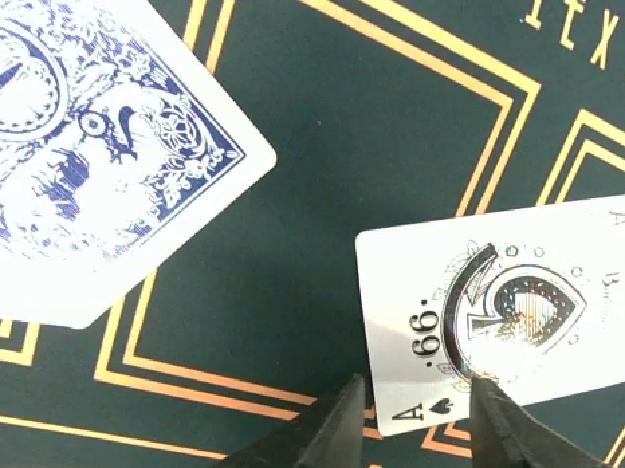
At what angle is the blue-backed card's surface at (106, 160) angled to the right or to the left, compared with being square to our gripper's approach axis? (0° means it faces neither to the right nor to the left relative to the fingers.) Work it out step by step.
Normal (right, down, forward): (0.08, 0.24, -0.97)
Fingers: (0.15, -0.65, 0.74)
Result: 18° right
